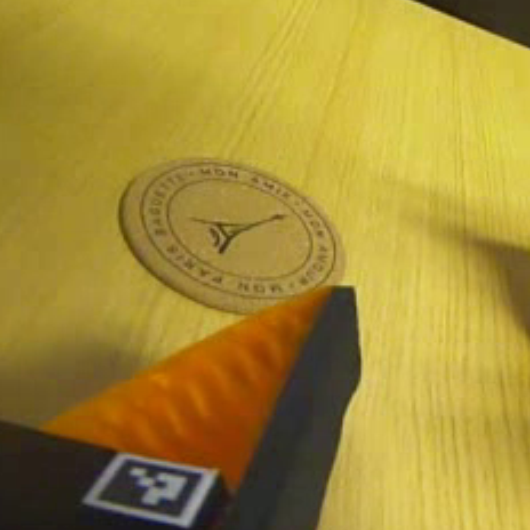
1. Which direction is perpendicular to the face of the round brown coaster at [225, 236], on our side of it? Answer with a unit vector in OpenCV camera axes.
x=0.33, y=-0.65, z=-0.69
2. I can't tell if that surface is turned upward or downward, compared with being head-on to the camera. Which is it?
upward
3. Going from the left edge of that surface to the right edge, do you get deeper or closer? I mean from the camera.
deeper
